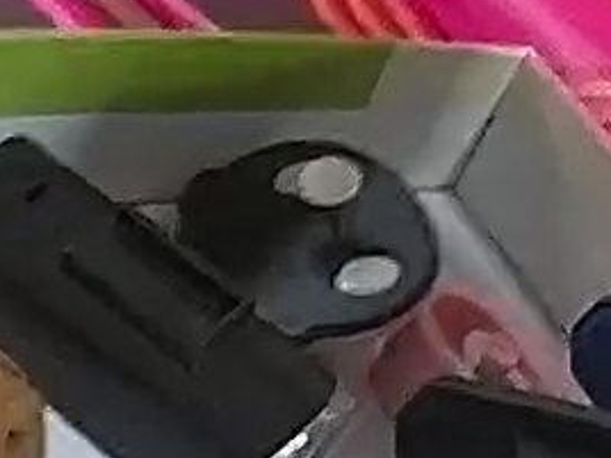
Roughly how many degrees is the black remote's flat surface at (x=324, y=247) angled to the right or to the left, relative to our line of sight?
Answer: Right by 3 degrees.
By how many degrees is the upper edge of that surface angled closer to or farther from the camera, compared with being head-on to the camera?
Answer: Farther by 44 degrees.
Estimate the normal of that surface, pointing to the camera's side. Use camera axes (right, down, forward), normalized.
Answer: x=0.02, y=-0.71, z=-0.71
